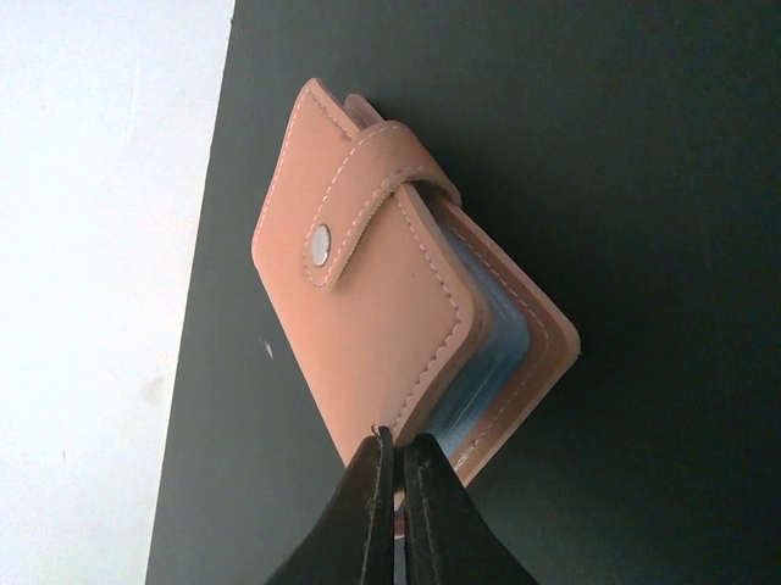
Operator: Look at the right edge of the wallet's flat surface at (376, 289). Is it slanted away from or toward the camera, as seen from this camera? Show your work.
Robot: Normal (right, down, forward): (-0.80, -0.05, -0.60)
Result: toward
